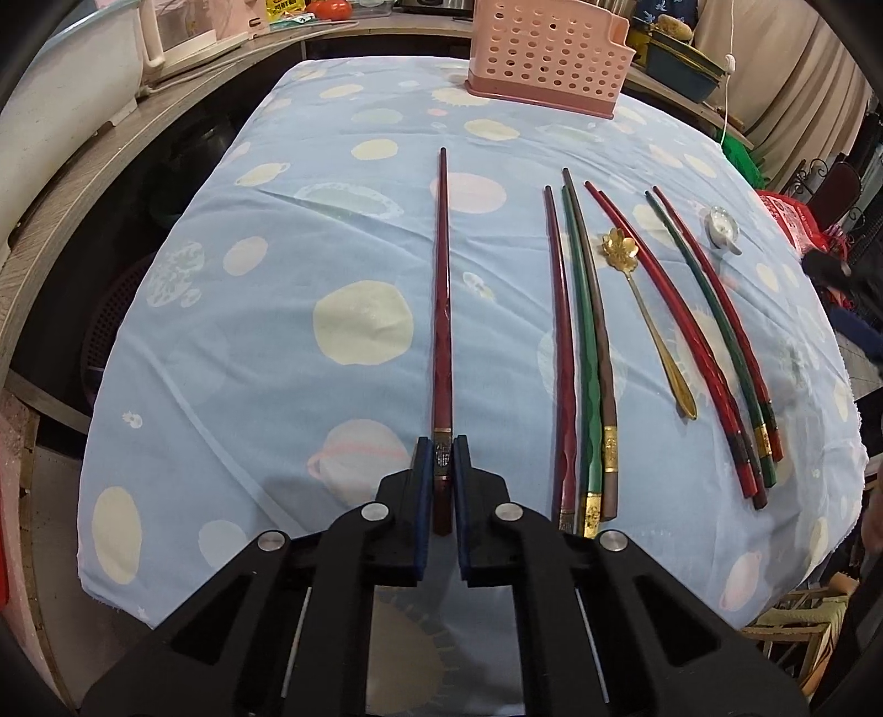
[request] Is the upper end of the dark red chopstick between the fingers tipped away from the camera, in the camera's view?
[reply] yes
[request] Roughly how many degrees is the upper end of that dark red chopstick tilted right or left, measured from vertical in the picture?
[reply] 0 degrees
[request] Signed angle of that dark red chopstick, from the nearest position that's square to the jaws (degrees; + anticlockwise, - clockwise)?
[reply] 0
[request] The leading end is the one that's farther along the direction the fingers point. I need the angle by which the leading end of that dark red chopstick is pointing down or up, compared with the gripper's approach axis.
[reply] up by 48 degrees
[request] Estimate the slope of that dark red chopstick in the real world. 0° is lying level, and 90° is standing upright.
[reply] 1 degree
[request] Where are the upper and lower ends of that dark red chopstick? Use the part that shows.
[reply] [442, 147] and [442, 535]
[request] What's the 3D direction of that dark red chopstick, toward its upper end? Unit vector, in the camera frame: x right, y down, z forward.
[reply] [0.00, -0.89, 0.45]
